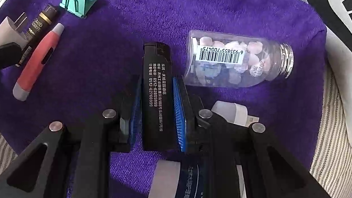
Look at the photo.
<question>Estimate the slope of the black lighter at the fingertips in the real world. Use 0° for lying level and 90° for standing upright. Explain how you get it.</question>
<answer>Ends: upper (153, 41); lower (161, 151)
Axis, lower to upper (right, down, forward): x=-0.10, y=-0.98, z=0.17
Up: x=0.01, y=-0.14, z=-0.99
Result: 2 deg</answer>
